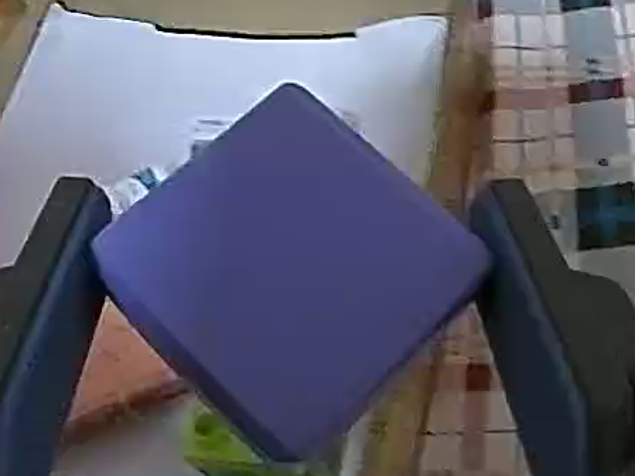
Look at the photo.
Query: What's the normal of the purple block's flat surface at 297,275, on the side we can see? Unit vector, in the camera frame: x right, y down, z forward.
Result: x=0.04, y=-0.36, z=-0.93
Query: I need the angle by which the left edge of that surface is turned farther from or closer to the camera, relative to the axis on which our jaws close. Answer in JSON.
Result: {"direction": "none", "degrees": 0}
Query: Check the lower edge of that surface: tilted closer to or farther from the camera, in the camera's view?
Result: Closer
